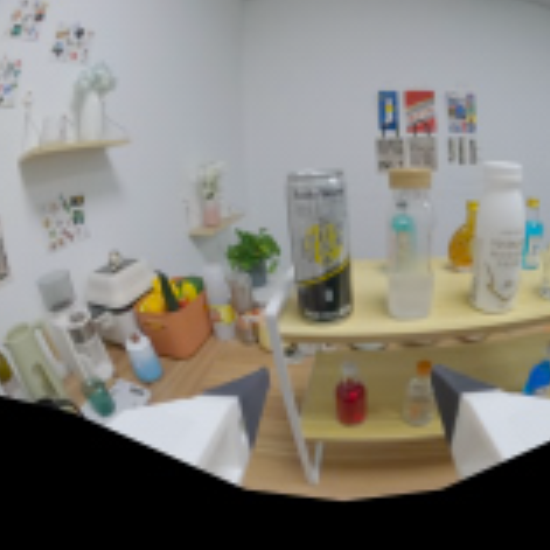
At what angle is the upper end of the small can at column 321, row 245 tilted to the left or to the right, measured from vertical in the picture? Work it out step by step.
Ends: upper column 314, row 170; lower column 328, row 321
Result: left by 5°
